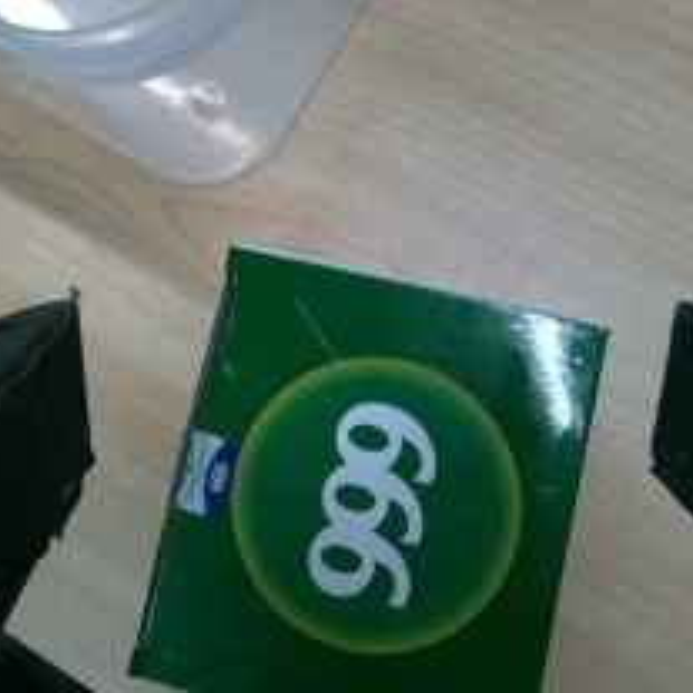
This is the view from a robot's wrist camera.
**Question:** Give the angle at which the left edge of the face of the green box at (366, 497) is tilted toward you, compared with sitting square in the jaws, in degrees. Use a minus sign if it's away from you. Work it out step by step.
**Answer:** Normal (right, down, forward): (-0.02, -0.04, -1.00)
Line between the fingertips: (1.00, 0.00, 0.06)
Result: -5

